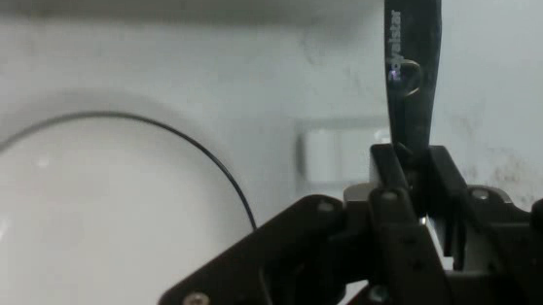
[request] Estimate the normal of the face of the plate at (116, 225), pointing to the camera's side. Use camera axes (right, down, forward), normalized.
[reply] x=-0.04, y=0.04, z=-1.00
